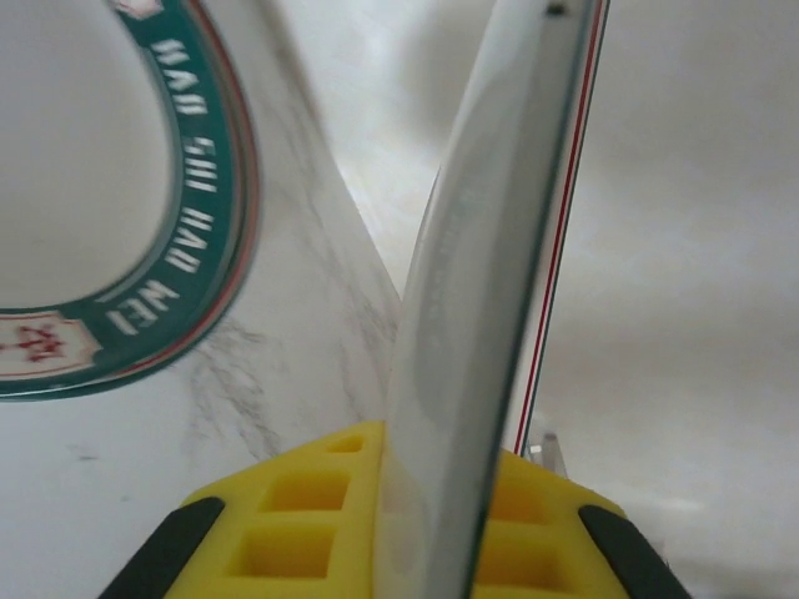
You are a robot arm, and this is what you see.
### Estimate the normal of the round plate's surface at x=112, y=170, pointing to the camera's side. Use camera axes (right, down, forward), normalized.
[0.91, -0.14, -0.40]

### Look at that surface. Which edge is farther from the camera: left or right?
Right.

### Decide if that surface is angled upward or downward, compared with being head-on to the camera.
Up.

